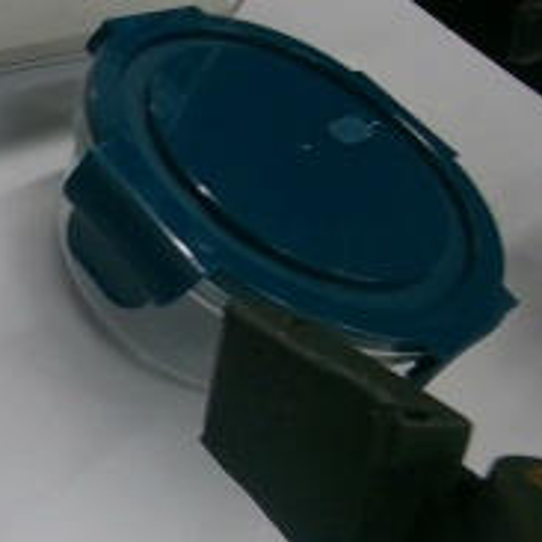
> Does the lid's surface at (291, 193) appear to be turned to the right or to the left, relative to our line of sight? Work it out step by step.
Normal (right, down, forward): (0.58, -0.59, -0.57)
Result: Right
